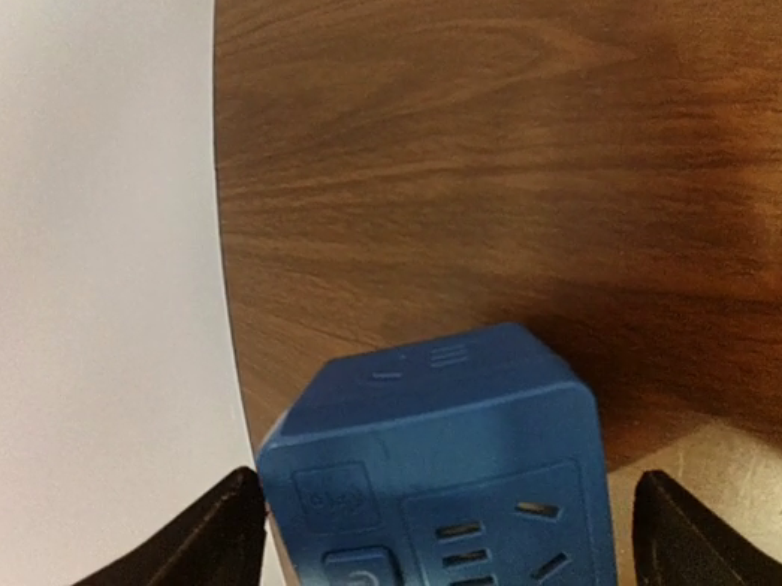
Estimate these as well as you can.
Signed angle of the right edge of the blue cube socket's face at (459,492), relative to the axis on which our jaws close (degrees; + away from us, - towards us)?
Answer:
1
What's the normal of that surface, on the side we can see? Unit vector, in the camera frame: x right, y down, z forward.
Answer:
(-0.10, 0.03, -0.99)
